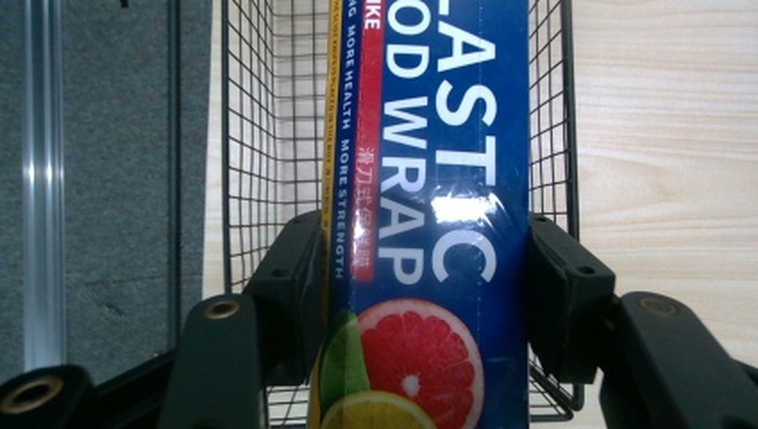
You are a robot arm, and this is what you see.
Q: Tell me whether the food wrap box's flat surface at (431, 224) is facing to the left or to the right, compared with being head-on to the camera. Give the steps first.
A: Normal (right, down, forward): [0.09, -0.12, -0.99]
Result: right
